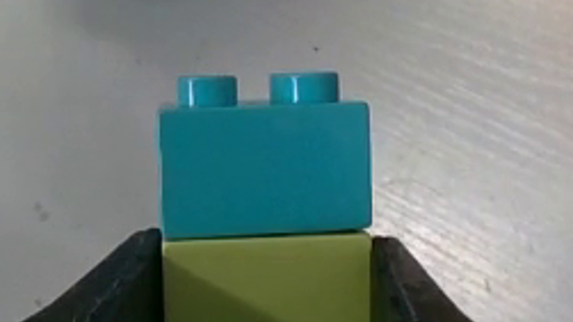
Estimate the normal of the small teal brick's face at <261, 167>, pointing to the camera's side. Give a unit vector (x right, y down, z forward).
x=0.09, y=0.00, z=-1.00
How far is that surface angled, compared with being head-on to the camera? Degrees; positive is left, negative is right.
-4
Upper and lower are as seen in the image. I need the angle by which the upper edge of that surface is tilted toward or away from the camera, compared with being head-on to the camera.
0 degrees.
